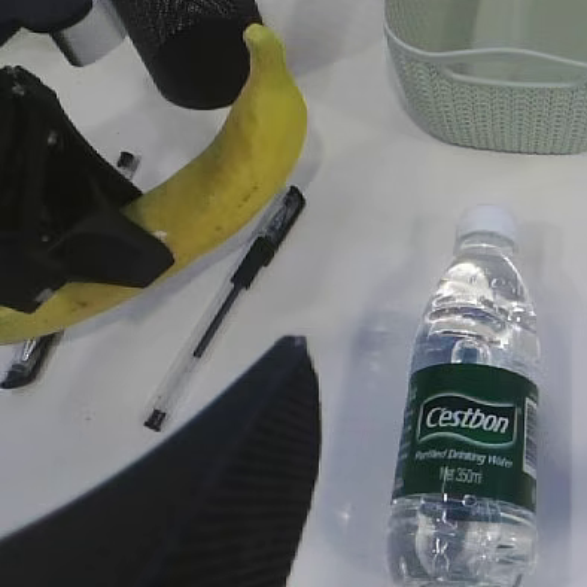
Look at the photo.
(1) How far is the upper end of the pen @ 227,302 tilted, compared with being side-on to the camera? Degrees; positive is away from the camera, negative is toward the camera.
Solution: 11
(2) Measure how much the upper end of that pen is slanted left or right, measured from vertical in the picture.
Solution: 33 deg right
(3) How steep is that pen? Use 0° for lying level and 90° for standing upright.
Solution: 4 deg
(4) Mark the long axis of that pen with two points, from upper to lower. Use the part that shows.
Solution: 300,190 and 147,427
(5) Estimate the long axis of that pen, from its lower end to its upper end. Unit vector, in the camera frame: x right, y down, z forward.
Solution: (0.48, -0.85, 0.23)
